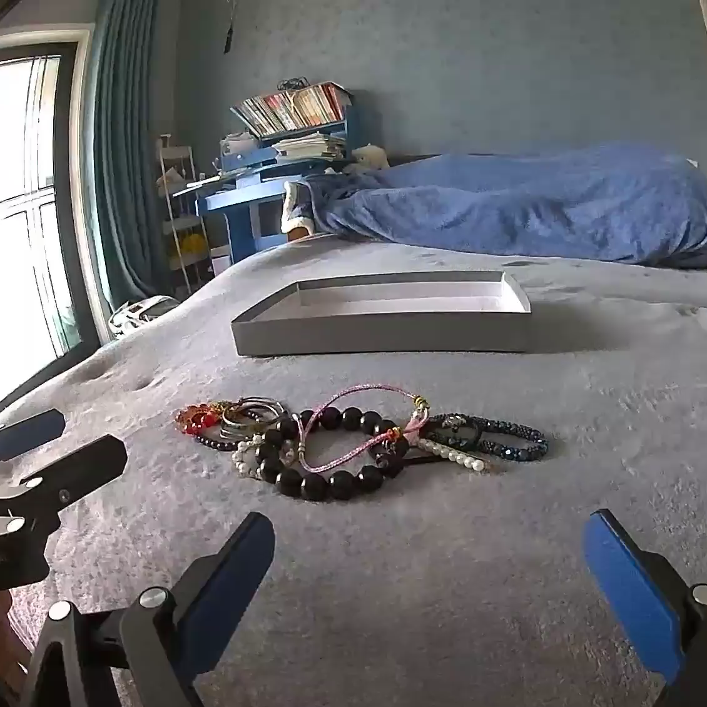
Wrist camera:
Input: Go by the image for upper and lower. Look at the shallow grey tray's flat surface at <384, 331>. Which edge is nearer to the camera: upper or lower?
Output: the upper edge
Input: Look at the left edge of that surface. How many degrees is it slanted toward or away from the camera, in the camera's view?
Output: away from the camera by 10°
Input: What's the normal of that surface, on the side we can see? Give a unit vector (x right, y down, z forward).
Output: (-0.23, 0.41, -0.88)
